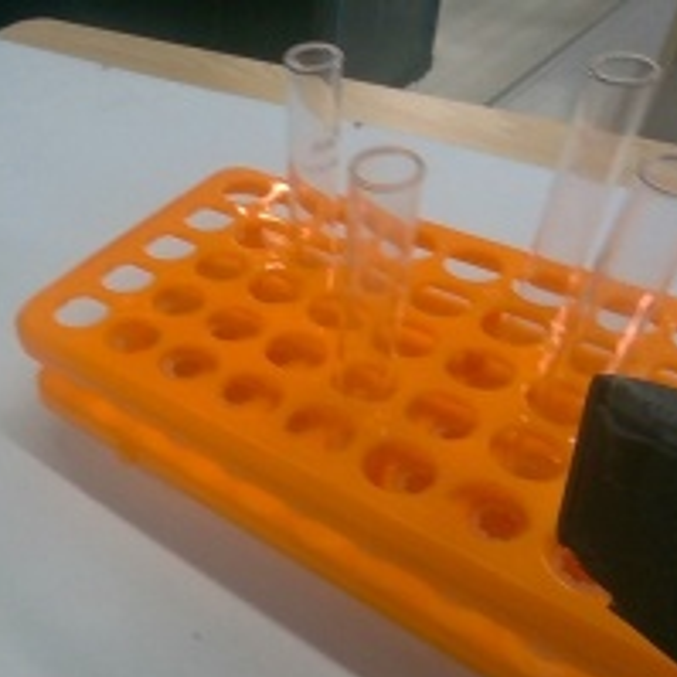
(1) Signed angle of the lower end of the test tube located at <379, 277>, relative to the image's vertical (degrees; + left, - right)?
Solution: 4
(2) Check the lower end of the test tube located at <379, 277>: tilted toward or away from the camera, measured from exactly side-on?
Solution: away
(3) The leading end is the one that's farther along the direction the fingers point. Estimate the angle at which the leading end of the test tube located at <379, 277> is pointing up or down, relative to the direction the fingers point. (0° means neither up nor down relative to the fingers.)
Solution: 51 deg down
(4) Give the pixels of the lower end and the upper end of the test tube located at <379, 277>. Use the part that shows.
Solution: <369, 400> and <388, 147>
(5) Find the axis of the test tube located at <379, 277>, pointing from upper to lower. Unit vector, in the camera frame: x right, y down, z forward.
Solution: (0.00, 0.61, 0.79)
